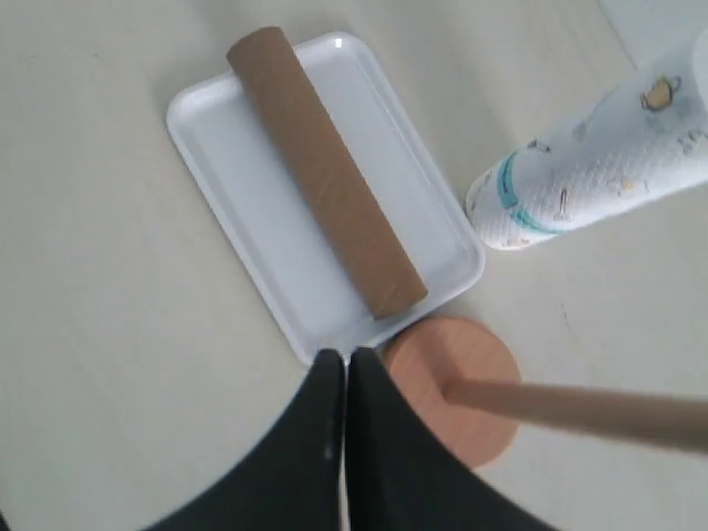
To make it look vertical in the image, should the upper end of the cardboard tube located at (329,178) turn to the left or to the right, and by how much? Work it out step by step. Ends: upper (249,34); lower (403,310)
Result: Turn it 29° to the right
